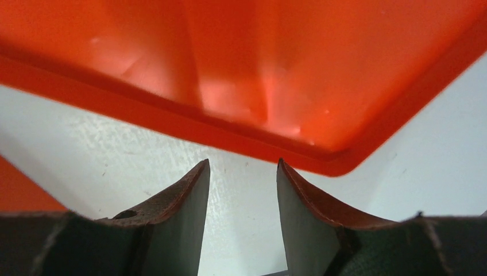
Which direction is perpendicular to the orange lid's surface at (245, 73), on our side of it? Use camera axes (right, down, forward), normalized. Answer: (0.17, 0.64, -0.75)
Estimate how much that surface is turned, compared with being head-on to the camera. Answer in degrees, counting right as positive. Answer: 12
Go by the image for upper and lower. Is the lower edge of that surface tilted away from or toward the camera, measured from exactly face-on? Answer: Away from the camera
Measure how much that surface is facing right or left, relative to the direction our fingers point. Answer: Right by 10°
